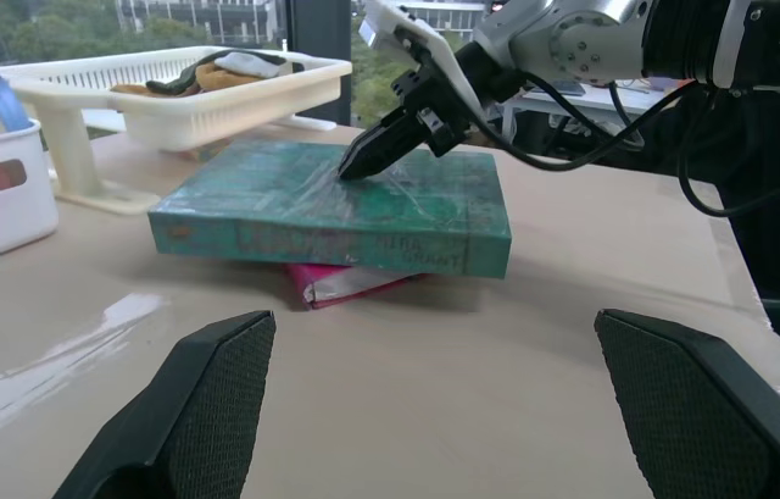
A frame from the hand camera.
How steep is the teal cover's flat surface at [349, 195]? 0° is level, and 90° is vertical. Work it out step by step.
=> Normal (right, down, forward): x=0.02, y=-0.87, z=-0.49
Up: x=0.06, y=-0.89, z=-0.45
Result: 3°
